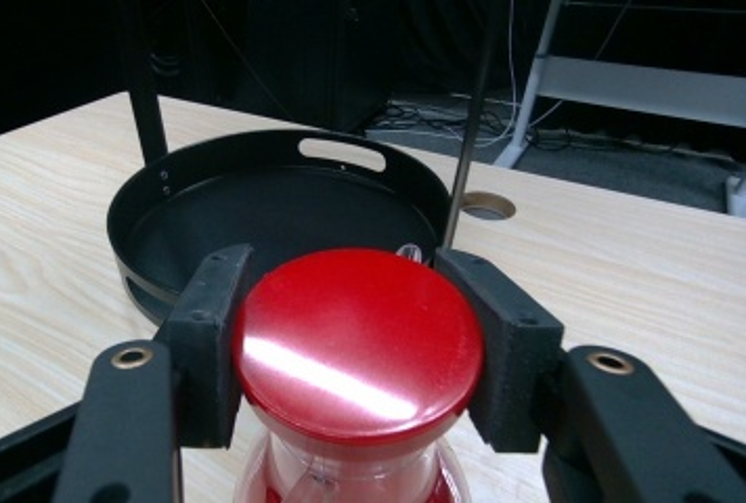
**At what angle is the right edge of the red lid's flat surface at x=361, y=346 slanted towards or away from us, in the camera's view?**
5 degrees away

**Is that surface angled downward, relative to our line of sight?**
Nope

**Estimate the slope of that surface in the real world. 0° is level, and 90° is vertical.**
2 degrees

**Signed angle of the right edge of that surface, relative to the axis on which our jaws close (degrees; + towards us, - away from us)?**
2

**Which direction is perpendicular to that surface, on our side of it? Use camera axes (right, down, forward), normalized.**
[0.08, -0.78, -0.63]

